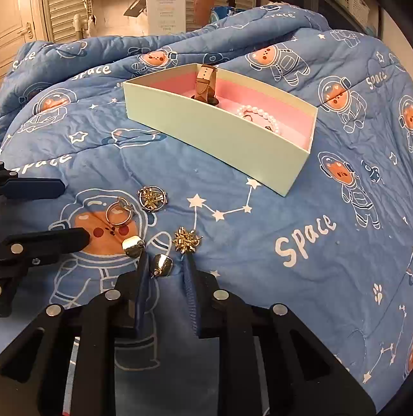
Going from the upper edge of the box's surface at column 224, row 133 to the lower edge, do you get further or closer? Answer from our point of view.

Further

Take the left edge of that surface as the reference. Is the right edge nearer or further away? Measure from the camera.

Nearer

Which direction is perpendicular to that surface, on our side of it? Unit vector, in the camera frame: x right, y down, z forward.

x=-0.55, y=0.61, z=-0.57

